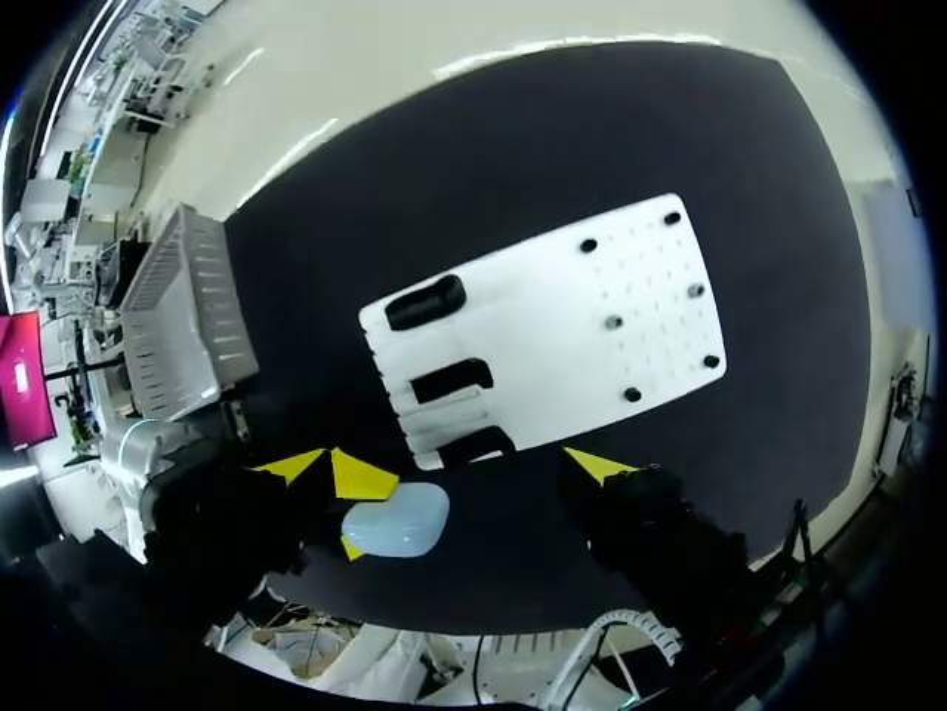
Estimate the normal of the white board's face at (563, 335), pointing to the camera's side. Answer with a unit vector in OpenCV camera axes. x=-0.19, y=0.17, z=-0.97
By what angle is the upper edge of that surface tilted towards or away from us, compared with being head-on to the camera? Towards by 6°.
